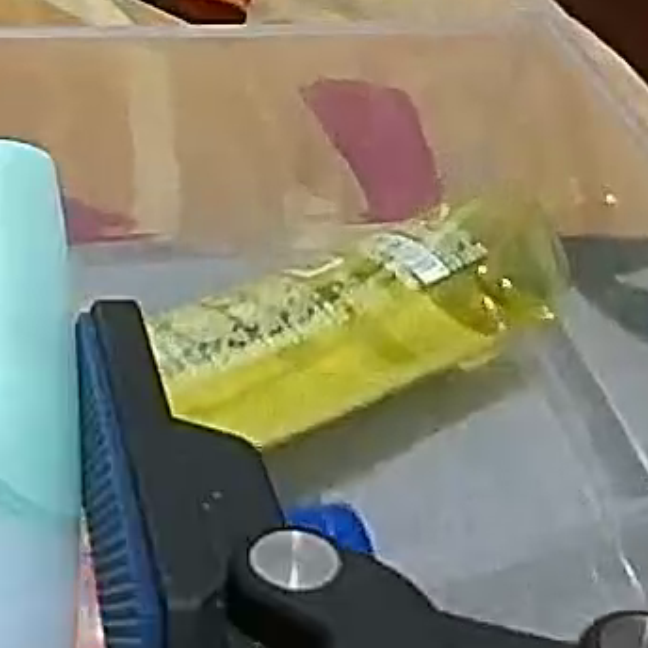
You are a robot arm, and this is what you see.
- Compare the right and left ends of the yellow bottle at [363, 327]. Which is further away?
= right
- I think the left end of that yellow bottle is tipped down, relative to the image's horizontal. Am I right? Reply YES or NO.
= YES
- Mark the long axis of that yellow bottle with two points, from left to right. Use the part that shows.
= [167, 401] and [555, 245]
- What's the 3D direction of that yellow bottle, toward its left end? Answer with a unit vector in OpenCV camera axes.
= [-0.77, 0.28, -0.57]
